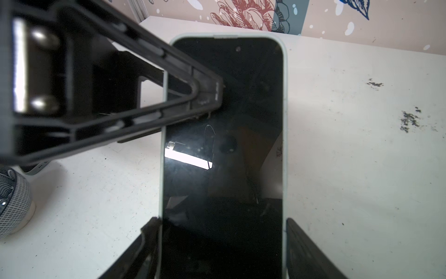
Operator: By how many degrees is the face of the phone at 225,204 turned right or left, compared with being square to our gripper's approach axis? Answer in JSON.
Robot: {"direction": "left", "degrees": 3}
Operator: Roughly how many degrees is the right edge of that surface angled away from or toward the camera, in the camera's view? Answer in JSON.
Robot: {"direction": "toward", "degrees": 1}
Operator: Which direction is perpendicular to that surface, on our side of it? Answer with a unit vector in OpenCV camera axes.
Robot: [-0.03, -0.06, -1.00]
